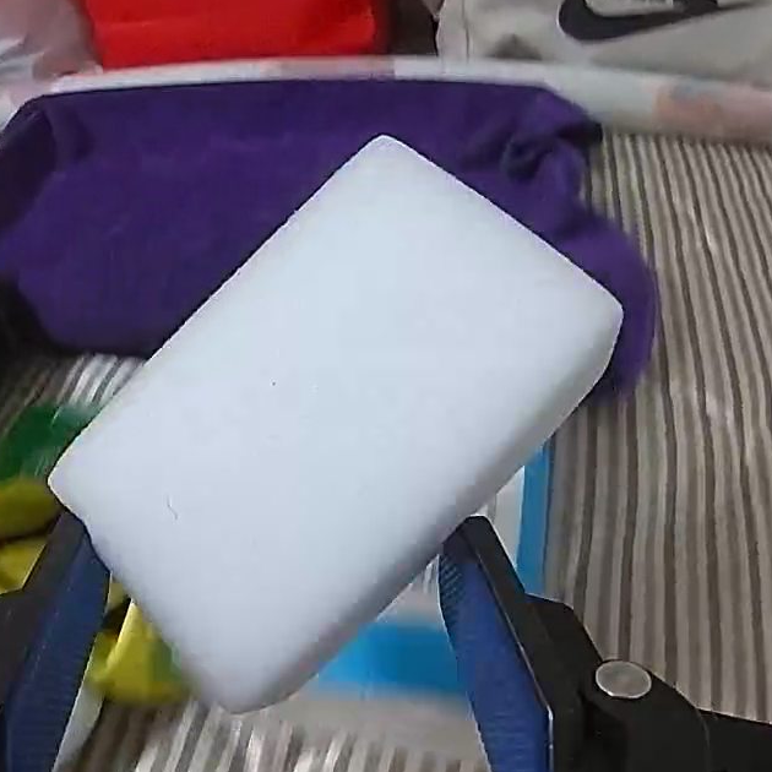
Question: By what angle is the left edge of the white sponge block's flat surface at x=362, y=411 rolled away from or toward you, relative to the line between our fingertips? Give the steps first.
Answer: Normal (right, down, forward): (-0.14, -0.33, -0.93)
Line between the fingertips: (0.99, 0.00, 0.15)
Result: away by 16 degrees

